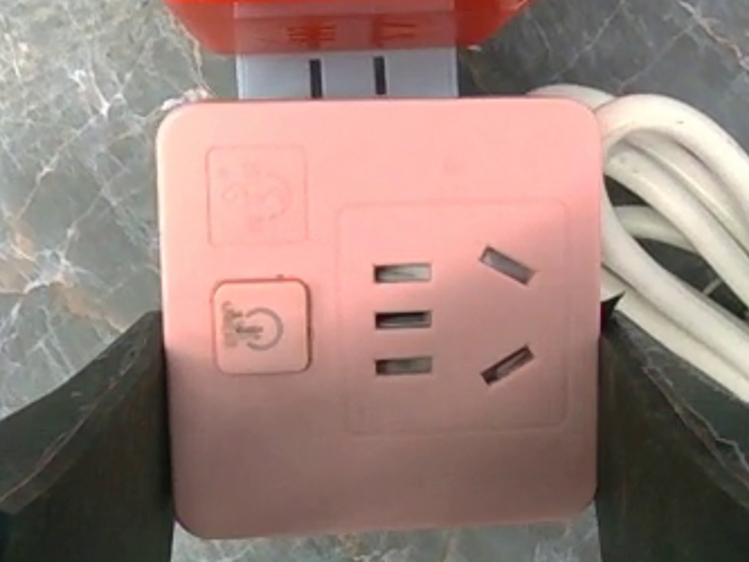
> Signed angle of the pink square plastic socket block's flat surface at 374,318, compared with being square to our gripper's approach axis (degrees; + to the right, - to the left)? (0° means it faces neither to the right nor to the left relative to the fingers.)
10
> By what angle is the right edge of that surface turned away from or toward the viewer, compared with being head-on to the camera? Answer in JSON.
{"direction": "away", "degrees": 5}
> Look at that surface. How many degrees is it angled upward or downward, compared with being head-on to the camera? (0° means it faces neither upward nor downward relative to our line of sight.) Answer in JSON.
{"direction": "down", "degrees": 12}
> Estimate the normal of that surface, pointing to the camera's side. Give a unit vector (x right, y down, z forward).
x=0.09, y=0.17, z=-0.98
